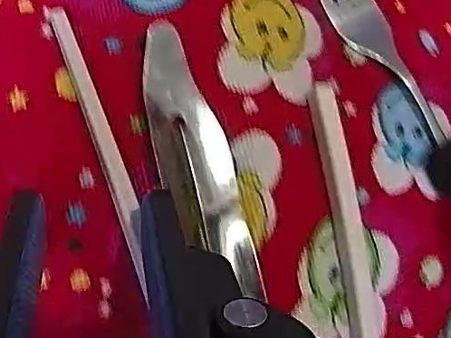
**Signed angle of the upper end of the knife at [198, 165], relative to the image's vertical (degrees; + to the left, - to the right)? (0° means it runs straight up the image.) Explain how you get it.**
Ends: upper [142, 26]; lower [250, 305]
Result: 21

